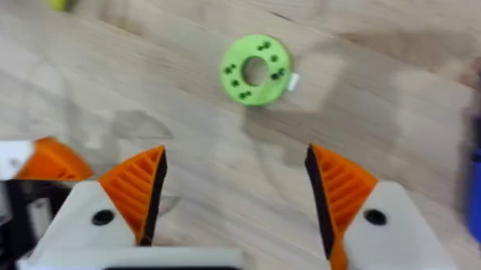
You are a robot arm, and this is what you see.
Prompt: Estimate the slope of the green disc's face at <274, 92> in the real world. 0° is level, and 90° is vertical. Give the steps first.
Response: Normal (right, down, forward): x=-0.24, y=0.20, z=-0.95
Up: x=-0.22, y=0.22, z=-0.95
Result: 1°

